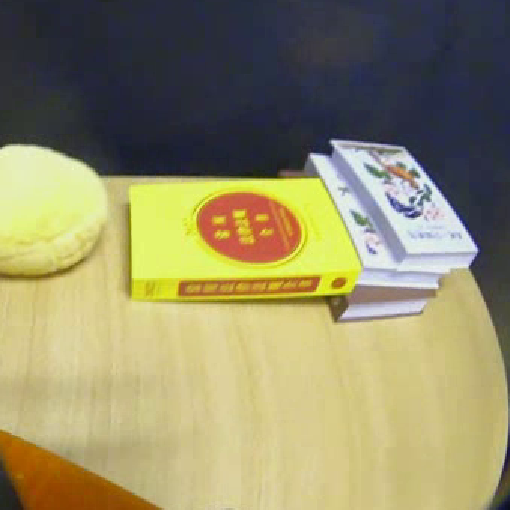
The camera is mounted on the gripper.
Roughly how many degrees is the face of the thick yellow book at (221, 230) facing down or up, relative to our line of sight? up by 49°
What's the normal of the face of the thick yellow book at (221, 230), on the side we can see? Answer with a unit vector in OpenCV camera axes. [0.15, -0.71, -0.69]
